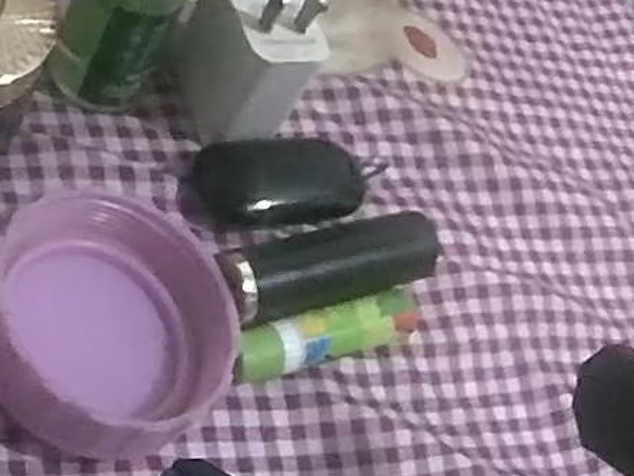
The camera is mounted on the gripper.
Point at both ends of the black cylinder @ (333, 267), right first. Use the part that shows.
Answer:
(439, 239) and (225, 294)
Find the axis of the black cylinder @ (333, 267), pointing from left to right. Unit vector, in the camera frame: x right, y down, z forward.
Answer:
[0.77, -0.17, 0.62]
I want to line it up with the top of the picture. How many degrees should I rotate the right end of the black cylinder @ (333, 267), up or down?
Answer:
turn it 14° down
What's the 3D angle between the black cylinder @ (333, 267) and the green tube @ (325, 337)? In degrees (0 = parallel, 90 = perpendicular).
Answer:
3°
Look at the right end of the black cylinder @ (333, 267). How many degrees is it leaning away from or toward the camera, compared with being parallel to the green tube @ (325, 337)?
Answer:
3° away
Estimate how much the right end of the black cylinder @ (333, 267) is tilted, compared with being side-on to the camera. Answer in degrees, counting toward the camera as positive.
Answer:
-39
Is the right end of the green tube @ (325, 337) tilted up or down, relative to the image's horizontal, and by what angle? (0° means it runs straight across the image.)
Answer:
16° up
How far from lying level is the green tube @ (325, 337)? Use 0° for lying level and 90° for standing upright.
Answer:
1°
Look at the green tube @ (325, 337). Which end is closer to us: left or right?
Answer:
left
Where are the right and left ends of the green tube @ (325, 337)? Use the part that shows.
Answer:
(418, 310) and (232, 363)
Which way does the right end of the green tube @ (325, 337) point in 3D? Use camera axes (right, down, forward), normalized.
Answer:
[0.80, -0.17, 0.58]
